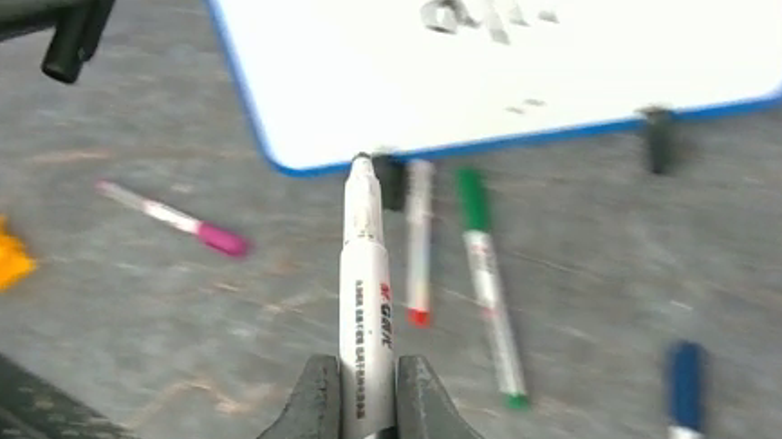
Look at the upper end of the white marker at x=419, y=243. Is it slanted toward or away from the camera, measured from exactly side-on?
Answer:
Away from the camera.
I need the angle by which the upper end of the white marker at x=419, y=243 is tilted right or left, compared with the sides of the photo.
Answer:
Right by 1 degree.
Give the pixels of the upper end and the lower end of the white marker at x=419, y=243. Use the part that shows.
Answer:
x=420, y=159 and x=418, y=325
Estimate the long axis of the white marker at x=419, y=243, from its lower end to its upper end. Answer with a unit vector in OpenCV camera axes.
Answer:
[0.02, -0.94, 0.34]
